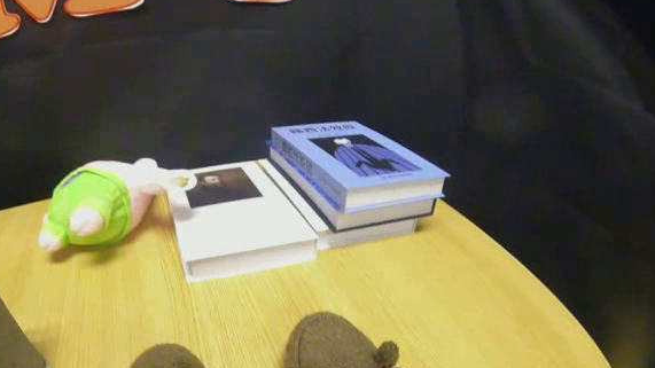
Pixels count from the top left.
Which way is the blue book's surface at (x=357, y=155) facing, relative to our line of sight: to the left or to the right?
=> right
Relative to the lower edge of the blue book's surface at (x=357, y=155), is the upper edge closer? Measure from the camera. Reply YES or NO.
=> NO
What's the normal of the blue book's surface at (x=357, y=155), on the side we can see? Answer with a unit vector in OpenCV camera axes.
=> [0.07, -0.89, -0.44]
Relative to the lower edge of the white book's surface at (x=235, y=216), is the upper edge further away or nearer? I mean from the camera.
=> further away
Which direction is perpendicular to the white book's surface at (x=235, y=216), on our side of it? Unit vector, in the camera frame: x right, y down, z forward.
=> [0.07, -0.90, -0.43]
